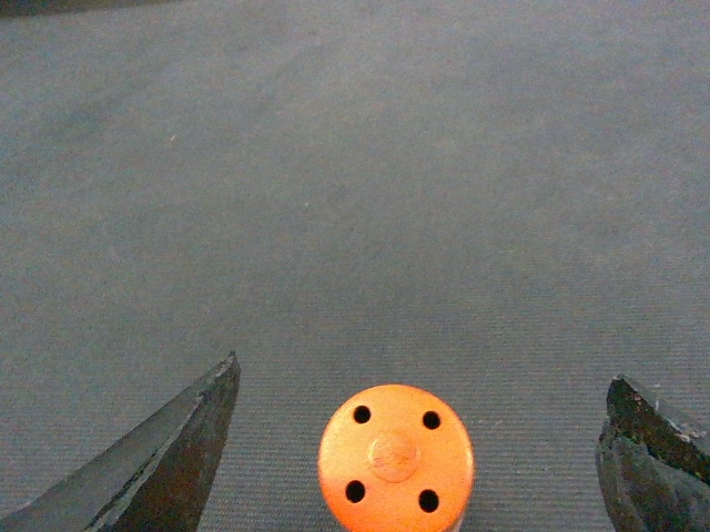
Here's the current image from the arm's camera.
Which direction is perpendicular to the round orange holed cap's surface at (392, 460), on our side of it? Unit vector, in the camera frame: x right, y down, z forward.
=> [-0.12, -0.65, -0.75]
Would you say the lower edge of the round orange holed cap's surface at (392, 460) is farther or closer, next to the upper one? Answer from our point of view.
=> Closer.
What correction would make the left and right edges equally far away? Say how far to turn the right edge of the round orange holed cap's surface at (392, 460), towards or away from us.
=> Turn it 3 degrees away from us.
